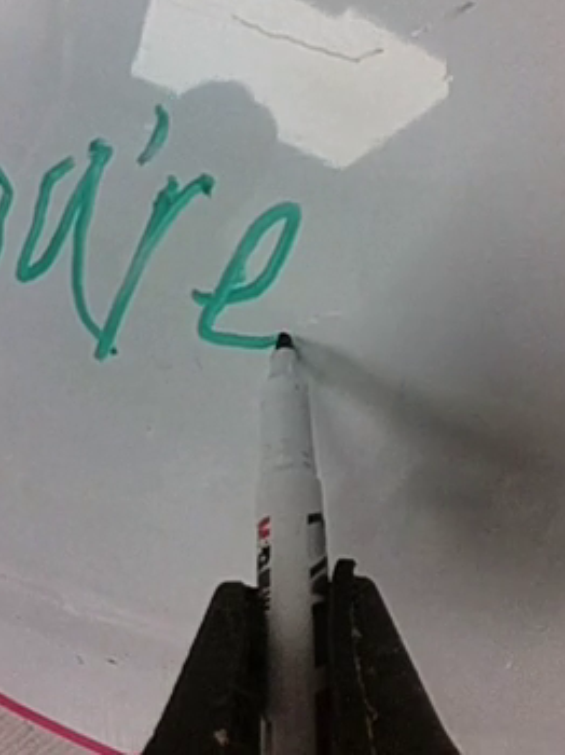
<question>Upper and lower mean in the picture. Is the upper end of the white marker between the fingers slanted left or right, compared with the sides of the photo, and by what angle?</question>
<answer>Left by 1 degree.</answer>
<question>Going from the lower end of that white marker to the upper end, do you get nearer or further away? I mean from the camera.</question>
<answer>Further away.</answer>
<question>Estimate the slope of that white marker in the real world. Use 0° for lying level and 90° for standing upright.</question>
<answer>34 degrees.</answer>
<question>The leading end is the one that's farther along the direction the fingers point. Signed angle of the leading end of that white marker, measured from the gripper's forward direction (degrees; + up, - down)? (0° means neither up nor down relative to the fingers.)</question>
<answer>-6</answer>
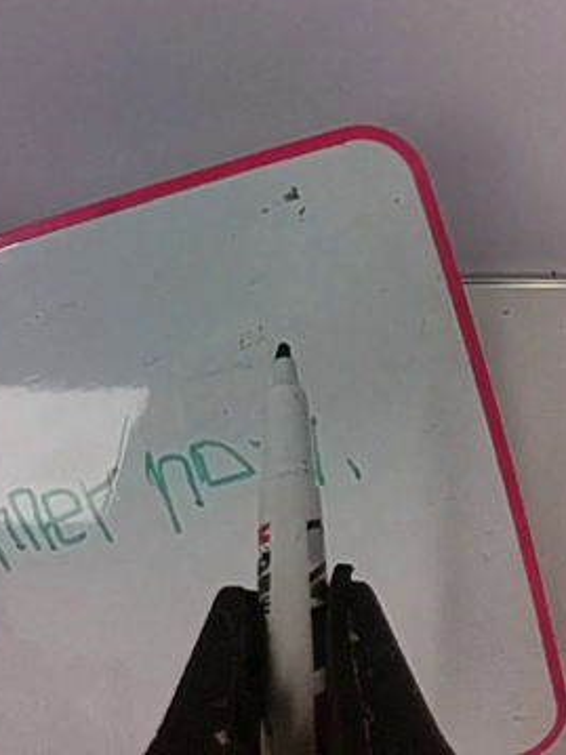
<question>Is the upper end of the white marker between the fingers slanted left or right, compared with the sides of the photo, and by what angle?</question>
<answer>Left by 1 degree.</answer>
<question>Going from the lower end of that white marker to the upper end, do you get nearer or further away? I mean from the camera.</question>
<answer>Further away.</answer>
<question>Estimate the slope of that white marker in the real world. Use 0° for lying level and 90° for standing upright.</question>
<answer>10 degrees.</answer>
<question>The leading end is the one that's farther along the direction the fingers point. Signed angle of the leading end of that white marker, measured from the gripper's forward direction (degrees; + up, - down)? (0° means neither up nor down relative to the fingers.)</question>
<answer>0</answer>
